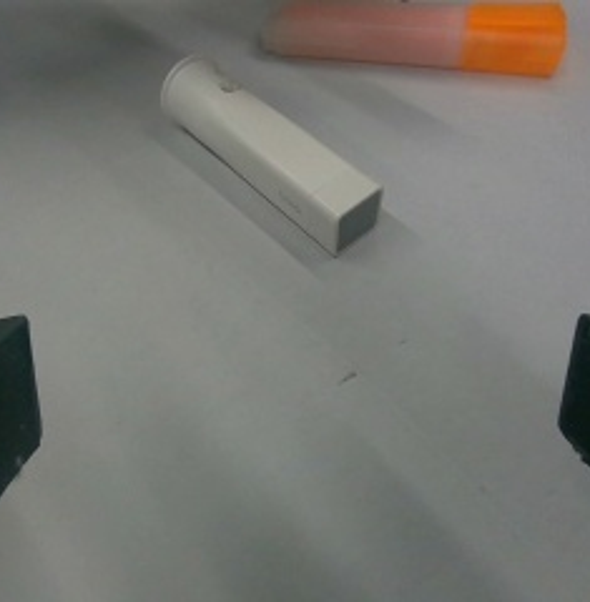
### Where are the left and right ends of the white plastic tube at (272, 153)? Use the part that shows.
(170, 72) and (368, 230)

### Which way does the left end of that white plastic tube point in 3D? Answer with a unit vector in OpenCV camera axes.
(-0.67, -0.64, 0.37)

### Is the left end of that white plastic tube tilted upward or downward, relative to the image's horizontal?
up

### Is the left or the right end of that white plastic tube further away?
left

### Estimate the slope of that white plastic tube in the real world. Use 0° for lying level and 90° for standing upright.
4°

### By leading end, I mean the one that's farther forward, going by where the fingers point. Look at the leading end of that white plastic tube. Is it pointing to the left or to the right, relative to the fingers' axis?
left

